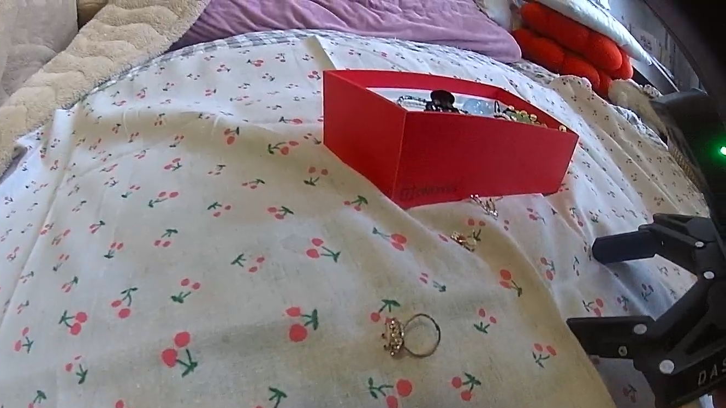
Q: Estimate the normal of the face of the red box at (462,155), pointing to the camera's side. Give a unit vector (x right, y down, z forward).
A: x=0.46, y=0.53, z=-0.72
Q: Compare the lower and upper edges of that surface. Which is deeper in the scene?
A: lower
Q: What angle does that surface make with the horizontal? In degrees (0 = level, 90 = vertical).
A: 90 degrees
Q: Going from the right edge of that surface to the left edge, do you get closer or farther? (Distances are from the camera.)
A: closer
